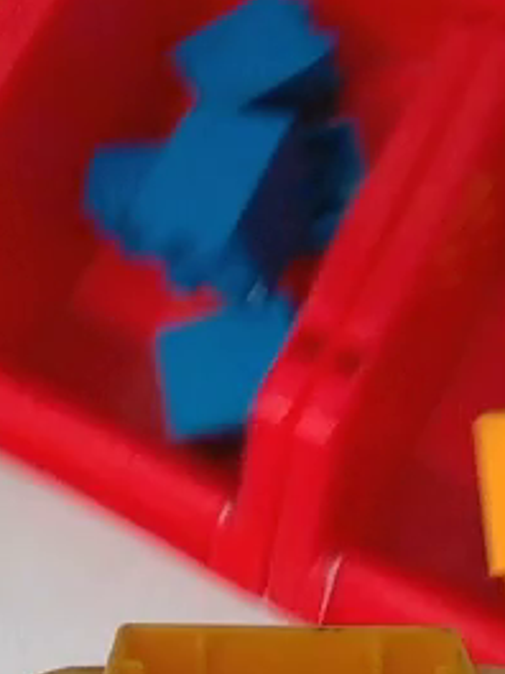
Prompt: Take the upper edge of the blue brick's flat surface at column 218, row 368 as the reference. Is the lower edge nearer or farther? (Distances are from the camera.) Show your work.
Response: Normal (right, down, forward): (-0.30, -0.30, -0.91)
Result: Nearer.

